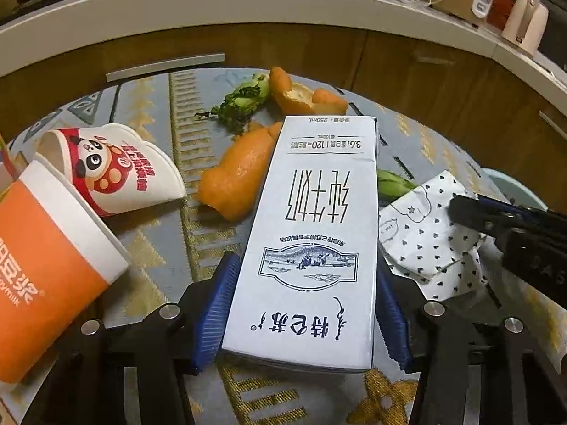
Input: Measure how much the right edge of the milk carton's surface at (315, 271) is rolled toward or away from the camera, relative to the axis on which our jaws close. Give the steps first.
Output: Normal (right, down, forward): [-0.16, -0.57, -0.81]
Line between the fingertips: [1.00, 0.01, -0.06]
Result: 7° toward the camera
